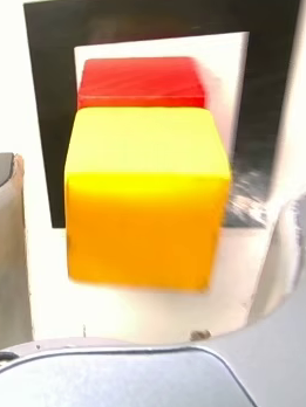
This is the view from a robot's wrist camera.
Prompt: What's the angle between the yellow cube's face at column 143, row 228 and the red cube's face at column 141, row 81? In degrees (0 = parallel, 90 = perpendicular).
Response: 85°.

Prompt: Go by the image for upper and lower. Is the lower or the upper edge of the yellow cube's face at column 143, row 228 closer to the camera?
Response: Upper.

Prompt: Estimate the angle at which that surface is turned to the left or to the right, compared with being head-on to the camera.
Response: 3° right.

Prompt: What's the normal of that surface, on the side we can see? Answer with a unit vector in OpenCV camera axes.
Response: x=0.07, y=0.51, z=-0.86

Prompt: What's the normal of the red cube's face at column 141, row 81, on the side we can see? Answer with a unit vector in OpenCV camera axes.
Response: x=0.07, y=-0.81, z=-0.58

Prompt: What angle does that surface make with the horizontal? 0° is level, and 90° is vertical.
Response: 89°.

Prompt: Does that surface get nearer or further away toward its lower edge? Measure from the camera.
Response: Nearer.

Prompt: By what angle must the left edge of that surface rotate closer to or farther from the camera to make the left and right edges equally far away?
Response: Turn it 5° farther from the camera.

